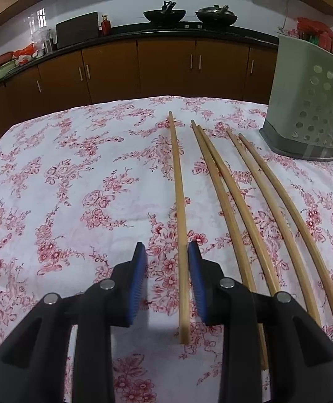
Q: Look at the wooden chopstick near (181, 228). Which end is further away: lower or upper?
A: The upper end.
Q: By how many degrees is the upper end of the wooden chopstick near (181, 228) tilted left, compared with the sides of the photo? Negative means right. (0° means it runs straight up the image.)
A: 3
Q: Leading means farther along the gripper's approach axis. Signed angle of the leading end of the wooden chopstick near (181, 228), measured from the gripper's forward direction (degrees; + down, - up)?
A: -37
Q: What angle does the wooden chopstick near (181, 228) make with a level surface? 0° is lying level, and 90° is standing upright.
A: 0°.
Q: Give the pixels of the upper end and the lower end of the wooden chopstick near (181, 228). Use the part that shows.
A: (172, 110) and (186, 344)
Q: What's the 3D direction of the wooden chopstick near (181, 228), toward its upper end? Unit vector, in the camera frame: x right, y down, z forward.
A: x=-0.01, y=-0.79, z=0.62
